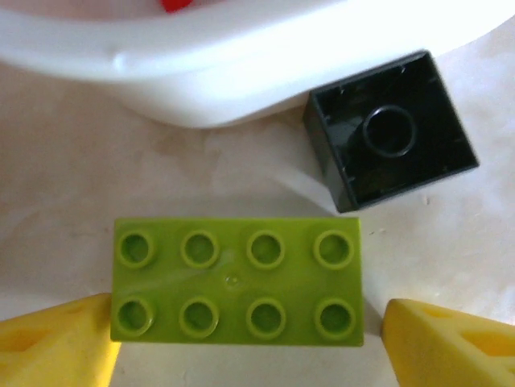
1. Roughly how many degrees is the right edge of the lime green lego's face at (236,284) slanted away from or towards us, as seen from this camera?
towards us by 6°
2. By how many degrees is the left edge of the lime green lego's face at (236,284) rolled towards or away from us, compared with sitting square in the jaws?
away from us by 3°
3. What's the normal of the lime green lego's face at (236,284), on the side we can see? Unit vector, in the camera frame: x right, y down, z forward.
x=-0.03, y=-0.11, z=-0.99
